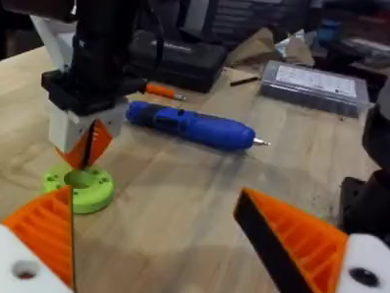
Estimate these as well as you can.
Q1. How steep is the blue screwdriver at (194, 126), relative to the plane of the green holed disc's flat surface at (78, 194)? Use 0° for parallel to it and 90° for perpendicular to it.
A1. 2 degrees.

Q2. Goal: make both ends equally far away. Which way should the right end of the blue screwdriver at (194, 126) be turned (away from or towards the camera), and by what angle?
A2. Turn it away from the camera by 8 degrees.

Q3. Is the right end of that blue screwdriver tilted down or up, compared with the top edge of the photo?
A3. Down.

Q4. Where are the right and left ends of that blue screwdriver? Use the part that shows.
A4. (268, 146) and (128, 108)

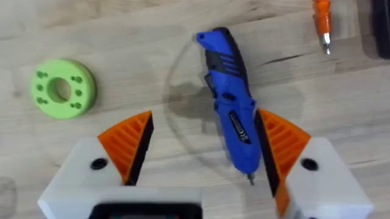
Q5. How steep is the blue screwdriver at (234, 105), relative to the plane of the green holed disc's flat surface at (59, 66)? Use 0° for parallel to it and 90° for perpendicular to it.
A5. 3 degrees.

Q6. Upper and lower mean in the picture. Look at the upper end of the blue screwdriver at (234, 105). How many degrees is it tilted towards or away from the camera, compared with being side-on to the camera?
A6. Towards by 9 degrees.

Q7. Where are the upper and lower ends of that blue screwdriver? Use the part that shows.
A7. (217, 27) and (251, 185)

